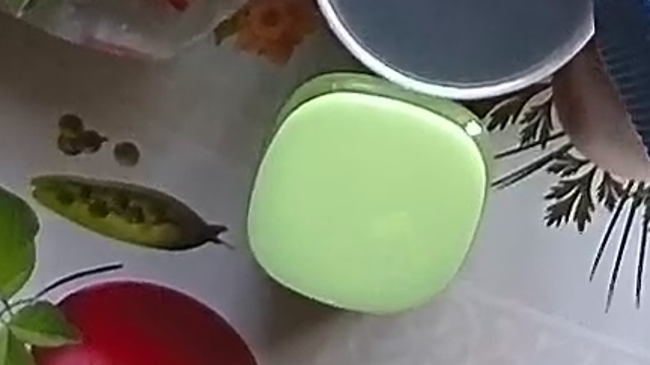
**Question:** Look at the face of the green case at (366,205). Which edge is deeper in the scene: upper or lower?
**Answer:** the lower edge

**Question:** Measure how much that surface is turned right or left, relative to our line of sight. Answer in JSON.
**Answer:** {"direction": "left", "degrees": 2}

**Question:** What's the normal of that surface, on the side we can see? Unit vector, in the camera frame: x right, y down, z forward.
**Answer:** x=-0.09, y=0.12, z=-0.99

